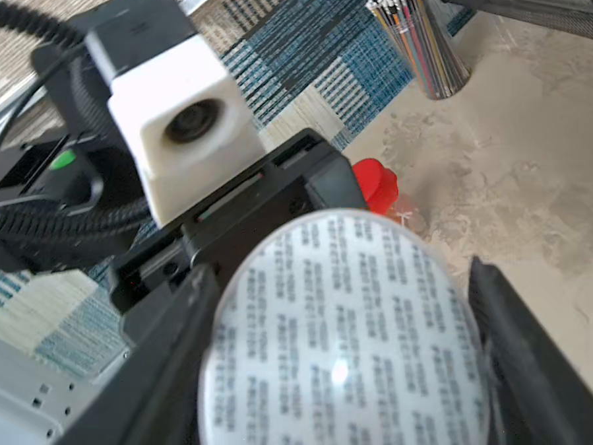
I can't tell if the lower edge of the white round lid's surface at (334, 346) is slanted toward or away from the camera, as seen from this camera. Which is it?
toward
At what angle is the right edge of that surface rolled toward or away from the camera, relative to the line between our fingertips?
toward by 1°
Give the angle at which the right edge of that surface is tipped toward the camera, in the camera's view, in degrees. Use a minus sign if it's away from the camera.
2
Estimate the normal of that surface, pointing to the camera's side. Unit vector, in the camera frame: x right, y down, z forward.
[-0.09, -0.39, -0.92]
